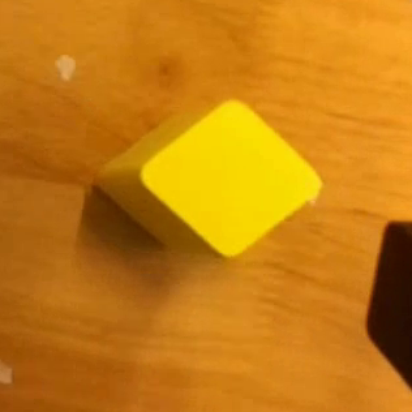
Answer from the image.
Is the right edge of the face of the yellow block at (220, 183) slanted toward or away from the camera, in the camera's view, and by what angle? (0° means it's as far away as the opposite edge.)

Away by 23°.

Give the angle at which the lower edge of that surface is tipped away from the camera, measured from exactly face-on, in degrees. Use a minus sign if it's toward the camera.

-4

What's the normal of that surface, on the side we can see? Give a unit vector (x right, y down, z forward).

[0.38, -0.04, -0.92]

